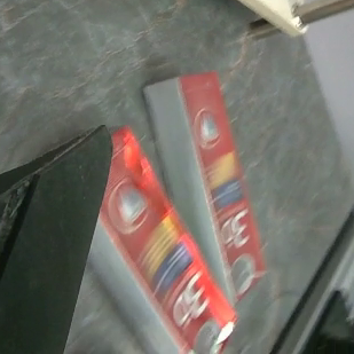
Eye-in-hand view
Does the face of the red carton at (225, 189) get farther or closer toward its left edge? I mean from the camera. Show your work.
Normal (right, down, forward): [0.73, -0.07, -0.68]
Result: closer
